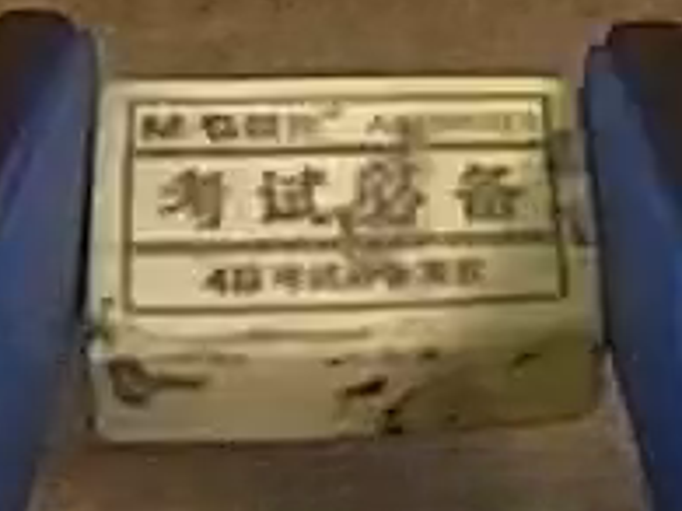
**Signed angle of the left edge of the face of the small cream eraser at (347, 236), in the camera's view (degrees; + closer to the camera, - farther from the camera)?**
3

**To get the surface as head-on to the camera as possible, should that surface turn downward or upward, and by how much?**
Turn it downward by 40°

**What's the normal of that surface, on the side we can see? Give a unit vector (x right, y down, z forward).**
[0.04, -0.63, -0.78]

